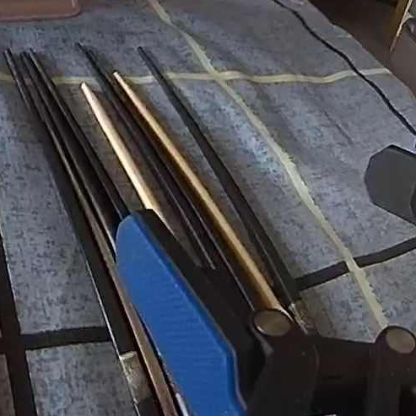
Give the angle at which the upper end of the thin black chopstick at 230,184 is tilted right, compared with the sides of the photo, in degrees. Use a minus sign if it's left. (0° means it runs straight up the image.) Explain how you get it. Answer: Ends: upper 140,46; lower 305,328
Result: -30
